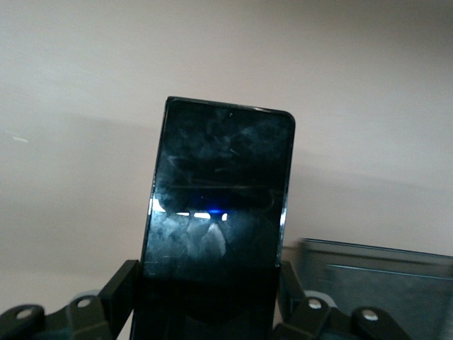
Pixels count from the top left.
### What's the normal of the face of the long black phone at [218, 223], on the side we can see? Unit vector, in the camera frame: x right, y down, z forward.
x=0.02, y=-0.06, z=-1.00

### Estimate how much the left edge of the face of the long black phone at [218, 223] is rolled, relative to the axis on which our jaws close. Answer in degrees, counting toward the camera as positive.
1

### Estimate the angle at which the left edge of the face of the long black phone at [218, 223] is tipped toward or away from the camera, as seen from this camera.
0°.

